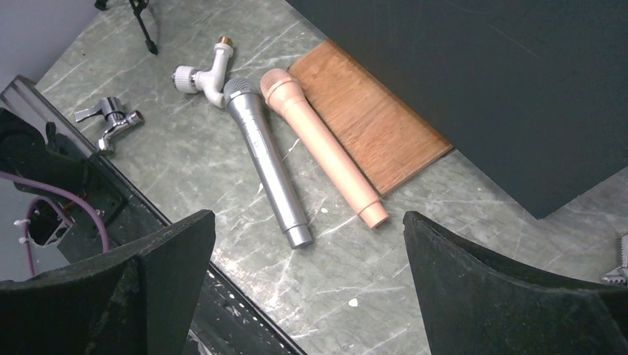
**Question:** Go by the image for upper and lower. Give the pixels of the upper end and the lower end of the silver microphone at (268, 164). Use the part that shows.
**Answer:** (235, 77) and (301, 247)

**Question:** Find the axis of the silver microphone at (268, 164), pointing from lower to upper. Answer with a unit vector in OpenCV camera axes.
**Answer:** [-0.37, -0.88, 0.29]

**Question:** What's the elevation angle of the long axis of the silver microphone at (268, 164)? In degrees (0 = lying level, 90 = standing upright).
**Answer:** 5°

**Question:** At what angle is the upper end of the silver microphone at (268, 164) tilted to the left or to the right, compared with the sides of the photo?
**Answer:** 21° left

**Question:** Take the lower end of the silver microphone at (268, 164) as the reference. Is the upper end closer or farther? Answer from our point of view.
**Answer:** farther

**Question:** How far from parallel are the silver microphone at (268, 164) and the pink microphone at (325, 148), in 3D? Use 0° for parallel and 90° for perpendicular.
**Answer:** 12°

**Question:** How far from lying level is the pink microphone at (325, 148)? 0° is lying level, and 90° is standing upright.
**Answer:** 5°

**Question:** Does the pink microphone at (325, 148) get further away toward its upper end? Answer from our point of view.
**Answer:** yes

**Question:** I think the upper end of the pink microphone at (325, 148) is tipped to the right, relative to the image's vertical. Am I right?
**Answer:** no

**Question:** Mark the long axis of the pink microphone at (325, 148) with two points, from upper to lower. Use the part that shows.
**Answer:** (266, 72) and (381, 222)

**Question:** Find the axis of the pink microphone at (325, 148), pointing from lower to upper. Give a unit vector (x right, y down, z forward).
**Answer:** [-0.56, -0.77, 0.31]

